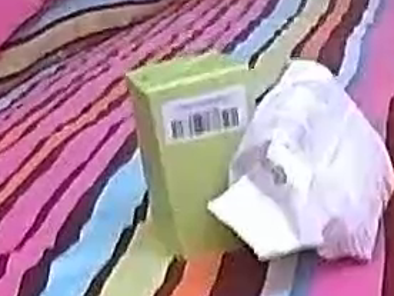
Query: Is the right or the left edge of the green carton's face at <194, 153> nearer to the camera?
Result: The left edge
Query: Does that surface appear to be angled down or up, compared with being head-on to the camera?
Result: Down
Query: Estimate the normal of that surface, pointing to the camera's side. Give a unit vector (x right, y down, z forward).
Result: (0.18, 0.23, -0.96)
